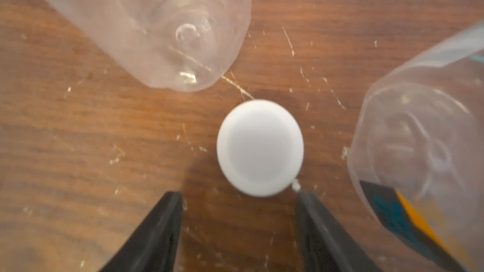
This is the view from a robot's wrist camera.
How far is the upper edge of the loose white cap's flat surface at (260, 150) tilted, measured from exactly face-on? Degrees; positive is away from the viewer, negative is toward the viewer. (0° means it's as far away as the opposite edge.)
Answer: 1
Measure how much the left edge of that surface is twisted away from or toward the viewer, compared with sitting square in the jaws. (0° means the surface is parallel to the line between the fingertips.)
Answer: 2° away from the viewer
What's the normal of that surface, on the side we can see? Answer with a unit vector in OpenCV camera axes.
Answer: (0.01, -0.07, -1.00)
